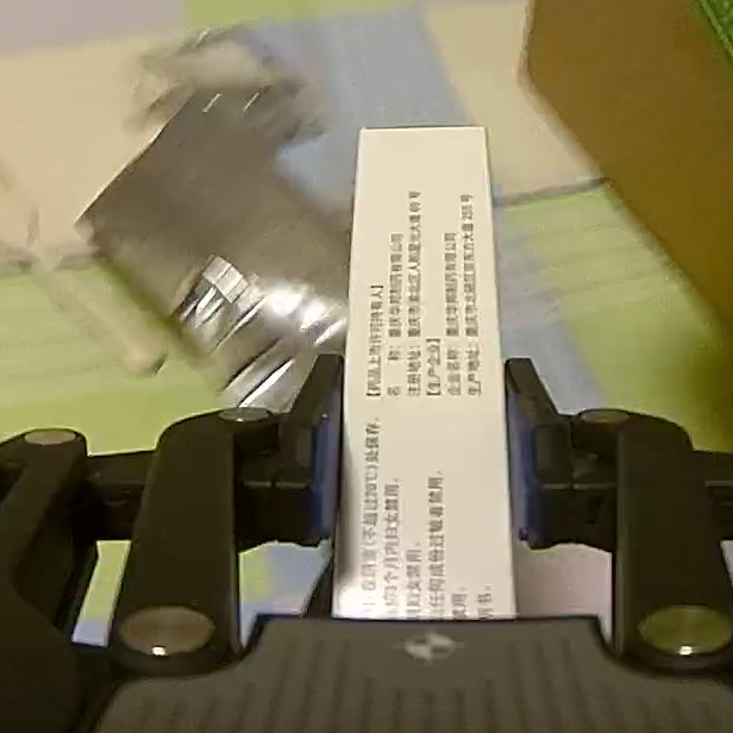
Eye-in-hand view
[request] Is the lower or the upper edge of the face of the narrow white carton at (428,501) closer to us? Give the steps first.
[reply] Normal (right, down, forward): [-0.08, -0.40, -0.91]
Result: Lower
